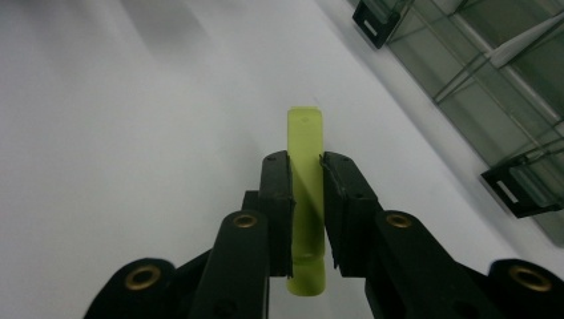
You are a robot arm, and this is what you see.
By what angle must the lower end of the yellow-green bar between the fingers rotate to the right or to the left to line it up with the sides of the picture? turn it 2 degrees to the left
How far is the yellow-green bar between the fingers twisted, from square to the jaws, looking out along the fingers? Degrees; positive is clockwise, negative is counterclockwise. -1
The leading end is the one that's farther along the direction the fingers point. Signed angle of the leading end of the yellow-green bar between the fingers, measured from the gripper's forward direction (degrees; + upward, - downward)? 59
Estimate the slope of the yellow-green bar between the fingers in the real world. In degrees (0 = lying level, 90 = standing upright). 7 degrees
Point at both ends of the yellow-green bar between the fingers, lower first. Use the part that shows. column 311, row 295 and column 304, row 106
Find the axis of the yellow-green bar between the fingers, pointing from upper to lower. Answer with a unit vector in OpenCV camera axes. [0.02, 0.97, -0.23]
